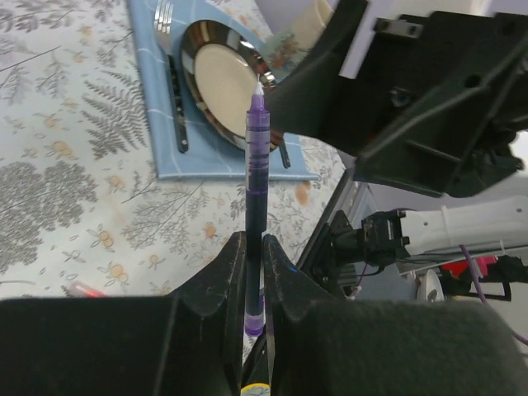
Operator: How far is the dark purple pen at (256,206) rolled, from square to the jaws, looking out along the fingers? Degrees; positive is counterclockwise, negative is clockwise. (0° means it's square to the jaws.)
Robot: -2
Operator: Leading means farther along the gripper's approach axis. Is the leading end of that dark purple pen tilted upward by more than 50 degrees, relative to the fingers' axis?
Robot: yep
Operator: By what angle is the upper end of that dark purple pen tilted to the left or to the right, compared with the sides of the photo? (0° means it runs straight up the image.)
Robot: to the right by 2 degrees
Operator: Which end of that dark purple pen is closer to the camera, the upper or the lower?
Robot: the upper end
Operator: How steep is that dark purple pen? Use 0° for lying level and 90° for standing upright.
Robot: 28 degrees
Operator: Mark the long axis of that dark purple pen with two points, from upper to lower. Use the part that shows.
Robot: (260,78) and (251,336)
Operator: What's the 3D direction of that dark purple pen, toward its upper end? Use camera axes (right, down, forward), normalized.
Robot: (0.04, -0.95, -0.32)
